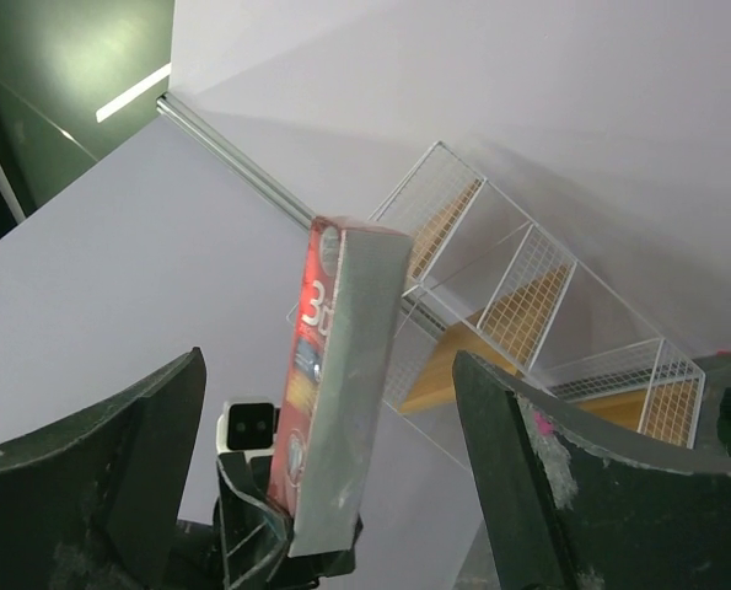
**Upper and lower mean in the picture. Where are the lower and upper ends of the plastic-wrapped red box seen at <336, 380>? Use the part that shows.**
<303, 558> and <365, 221>

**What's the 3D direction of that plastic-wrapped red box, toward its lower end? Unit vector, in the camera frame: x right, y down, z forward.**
(-0.18, 0.96, 0.22)

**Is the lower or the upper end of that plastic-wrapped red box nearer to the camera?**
the upper end

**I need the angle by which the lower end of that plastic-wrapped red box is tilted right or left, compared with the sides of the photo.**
10° left

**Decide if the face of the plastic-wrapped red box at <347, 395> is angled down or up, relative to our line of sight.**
down

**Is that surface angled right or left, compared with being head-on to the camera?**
right

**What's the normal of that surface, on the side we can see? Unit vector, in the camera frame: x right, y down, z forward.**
(0.32, 0.26, -0.91)

